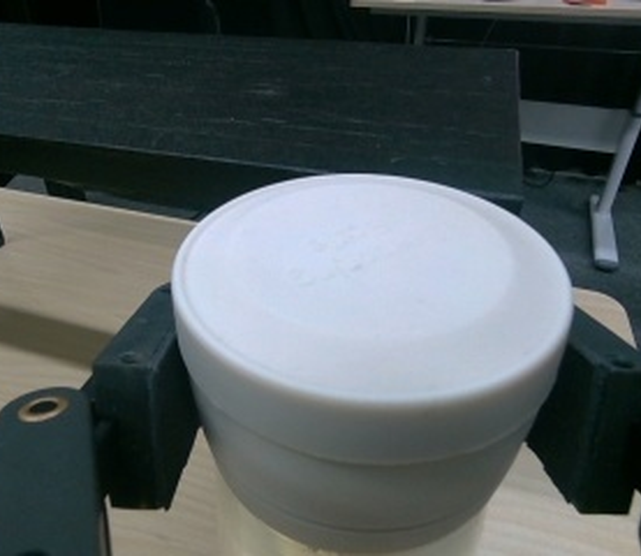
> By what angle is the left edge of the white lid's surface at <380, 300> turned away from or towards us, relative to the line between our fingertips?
0°
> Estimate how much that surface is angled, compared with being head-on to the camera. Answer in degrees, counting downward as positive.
-48
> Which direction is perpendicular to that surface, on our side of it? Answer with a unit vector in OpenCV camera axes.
x=0.02, y=-0.76, z=-0.65
